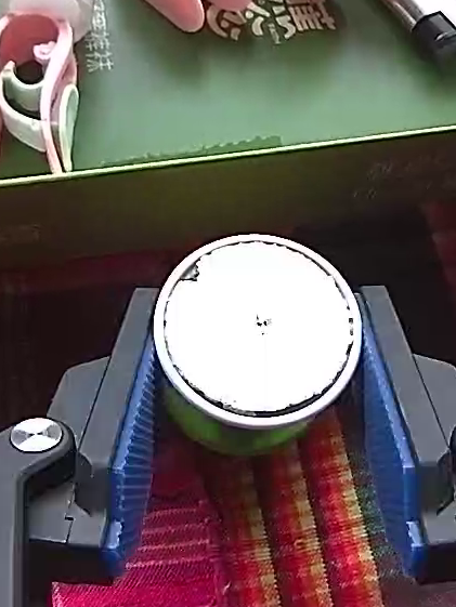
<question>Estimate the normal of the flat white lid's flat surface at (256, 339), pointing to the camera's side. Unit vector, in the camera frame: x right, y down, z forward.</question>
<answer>(0.07, -0.37, -0.93)</answer>
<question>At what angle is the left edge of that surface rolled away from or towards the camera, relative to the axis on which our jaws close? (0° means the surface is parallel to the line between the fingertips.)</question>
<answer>5° towards.</answer>
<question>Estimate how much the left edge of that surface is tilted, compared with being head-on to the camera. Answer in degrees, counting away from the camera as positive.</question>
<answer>-6</answer>
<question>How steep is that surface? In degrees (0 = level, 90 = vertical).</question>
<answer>2°.</answer>
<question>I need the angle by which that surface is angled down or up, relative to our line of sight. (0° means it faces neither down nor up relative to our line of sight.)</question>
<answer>19° up.</answer>
